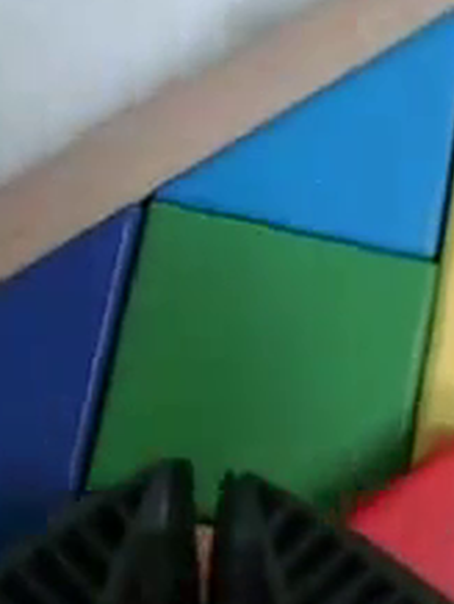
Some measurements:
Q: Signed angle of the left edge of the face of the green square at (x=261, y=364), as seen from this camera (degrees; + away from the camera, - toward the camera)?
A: -5
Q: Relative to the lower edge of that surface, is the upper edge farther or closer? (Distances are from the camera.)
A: Farther.
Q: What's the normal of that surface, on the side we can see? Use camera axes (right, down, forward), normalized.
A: [0.07, -0.21, -0.98]
